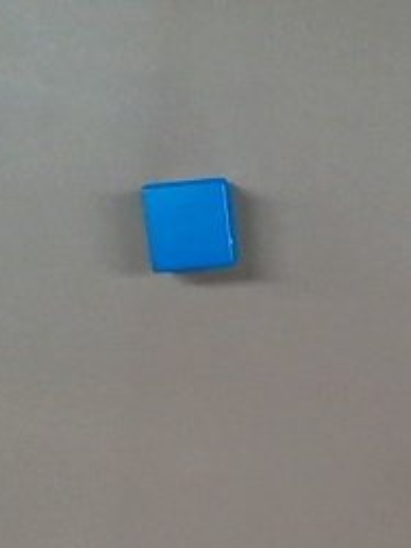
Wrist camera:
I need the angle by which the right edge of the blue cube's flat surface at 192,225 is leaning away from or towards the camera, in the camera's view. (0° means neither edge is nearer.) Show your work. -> Normal (right, down, forward): x=-0.07, y=0.15, z=-0.99
Result: Towards the camera by 5 degrees
